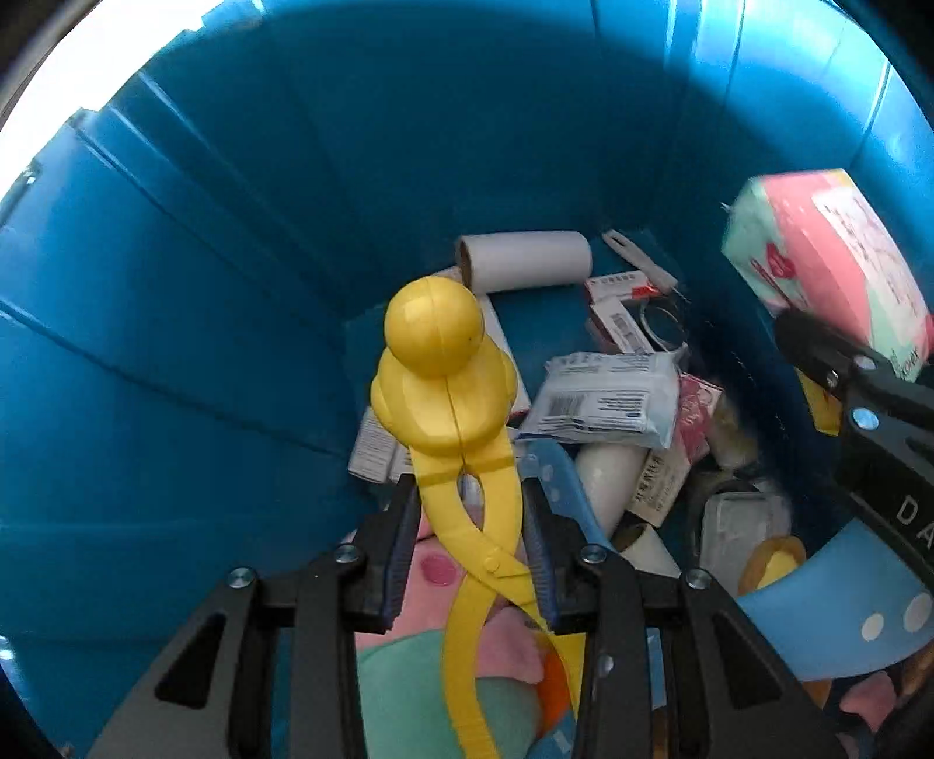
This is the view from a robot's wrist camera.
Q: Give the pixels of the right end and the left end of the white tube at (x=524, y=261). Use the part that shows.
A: (x=592, y=259) and (x=457, y=266)
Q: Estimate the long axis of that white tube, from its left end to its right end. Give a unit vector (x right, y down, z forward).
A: [0.99, -0.13, 0.11]
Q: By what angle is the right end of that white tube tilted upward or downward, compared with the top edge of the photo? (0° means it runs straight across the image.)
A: 3 deg upward.
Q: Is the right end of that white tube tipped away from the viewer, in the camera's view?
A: Yes.
